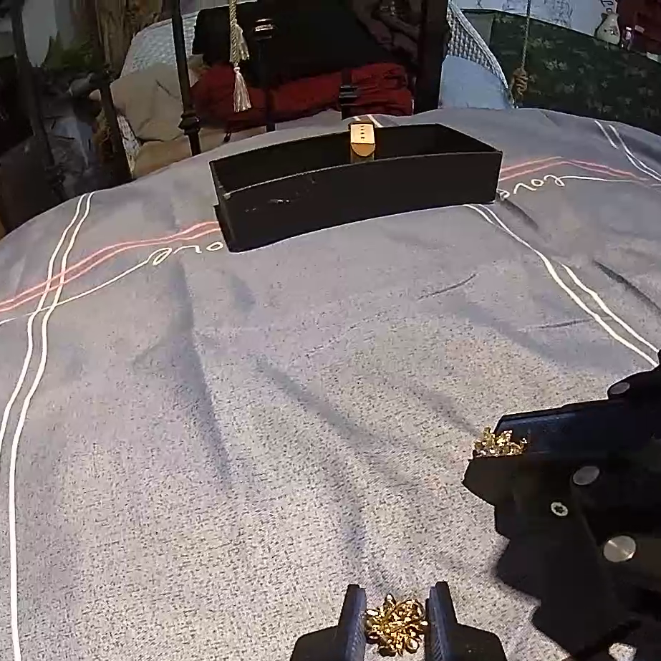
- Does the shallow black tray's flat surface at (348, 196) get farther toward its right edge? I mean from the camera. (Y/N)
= Y
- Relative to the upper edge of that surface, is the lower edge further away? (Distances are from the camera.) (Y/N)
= Y
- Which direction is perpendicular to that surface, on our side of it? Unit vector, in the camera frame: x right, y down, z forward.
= [0.34, 0.54, -0.77]
